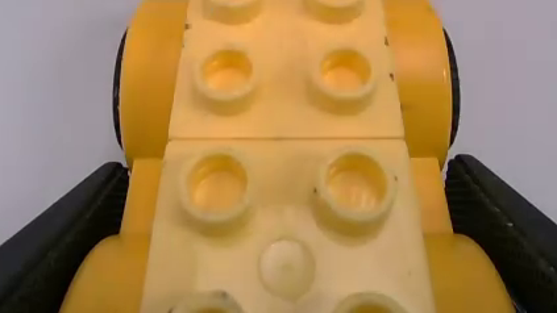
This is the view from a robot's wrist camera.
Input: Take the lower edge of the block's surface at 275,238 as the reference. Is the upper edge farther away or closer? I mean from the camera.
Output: farther away
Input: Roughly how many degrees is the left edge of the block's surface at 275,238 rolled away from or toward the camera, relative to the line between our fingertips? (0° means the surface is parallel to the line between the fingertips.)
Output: toward the camera by 2°
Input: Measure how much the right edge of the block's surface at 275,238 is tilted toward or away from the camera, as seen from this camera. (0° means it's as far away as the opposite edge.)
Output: 0°
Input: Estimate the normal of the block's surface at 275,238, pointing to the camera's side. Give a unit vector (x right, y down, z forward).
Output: (0.01, -0.41, -0.91)
